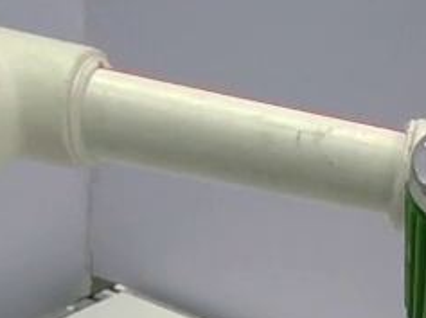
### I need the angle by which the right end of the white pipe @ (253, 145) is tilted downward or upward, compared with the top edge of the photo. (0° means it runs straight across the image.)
13° down

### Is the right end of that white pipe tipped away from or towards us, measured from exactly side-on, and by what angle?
14° towards

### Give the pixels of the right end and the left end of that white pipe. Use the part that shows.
(403, 180) and (83, 106)

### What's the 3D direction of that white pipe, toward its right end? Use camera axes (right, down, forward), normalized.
x=0.95, y=0.19, z=-0.27

